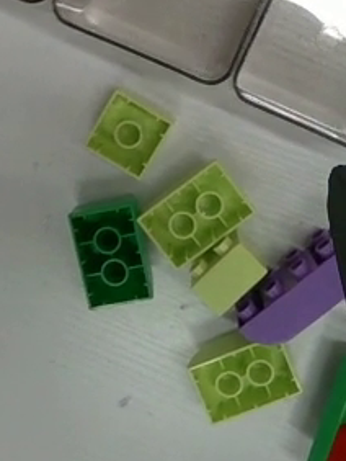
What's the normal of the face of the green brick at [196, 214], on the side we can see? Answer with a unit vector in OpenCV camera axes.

[-0.06, 0.18, -0.98]

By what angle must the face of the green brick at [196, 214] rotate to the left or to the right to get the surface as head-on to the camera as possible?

Turn it 1 degree to the right.

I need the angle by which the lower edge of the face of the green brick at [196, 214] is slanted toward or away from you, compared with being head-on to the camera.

9 degrees away from me.

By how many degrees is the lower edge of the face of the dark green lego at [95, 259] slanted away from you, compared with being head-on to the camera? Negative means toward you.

15

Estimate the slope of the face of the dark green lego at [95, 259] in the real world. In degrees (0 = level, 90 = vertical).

3 degrees.

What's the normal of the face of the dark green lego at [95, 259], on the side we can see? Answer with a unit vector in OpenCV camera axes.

[-0.05, 0.22, -0.97]

